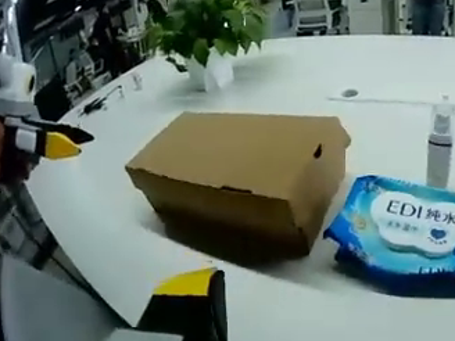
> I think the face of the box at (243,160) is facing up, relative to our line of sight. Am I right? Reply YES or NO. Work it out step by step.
Normal (right, down, forward): [-0.34, -0.76, -0.55]
Result: YES
